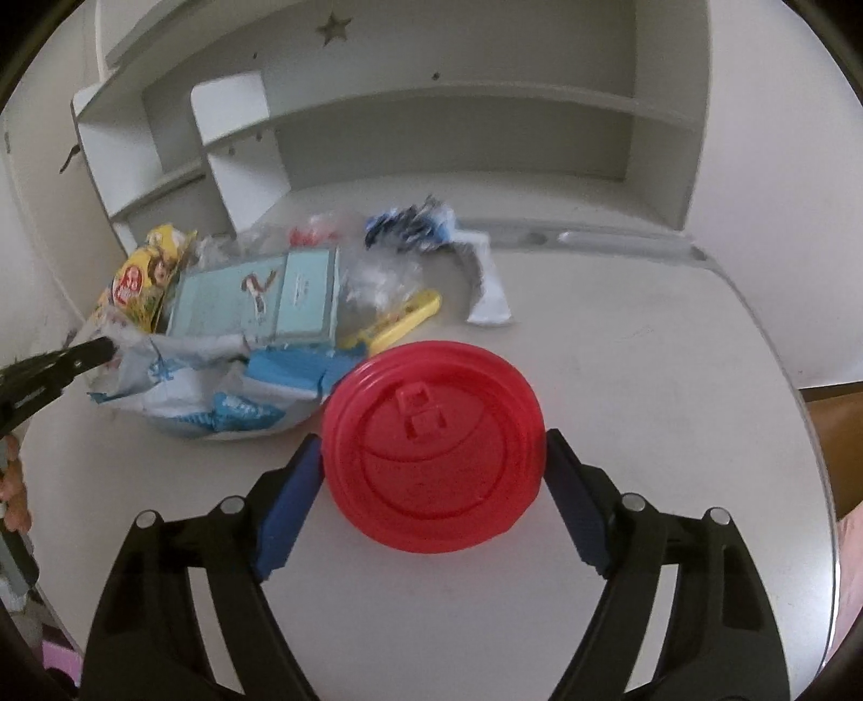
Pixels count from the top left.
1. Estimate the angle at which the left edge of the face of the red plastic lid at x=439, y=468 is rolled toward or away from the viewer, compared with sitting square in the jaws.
Away by 2 degrees
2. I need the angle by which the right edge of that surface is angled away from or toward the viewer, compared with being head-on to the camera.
Toward by 1 degree
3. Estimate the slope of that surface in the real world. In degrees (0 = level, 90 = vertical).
22 degrees
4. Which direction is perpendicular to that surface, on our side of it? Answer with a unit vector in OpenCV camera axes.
[-0.04, -0.35, -0.93]
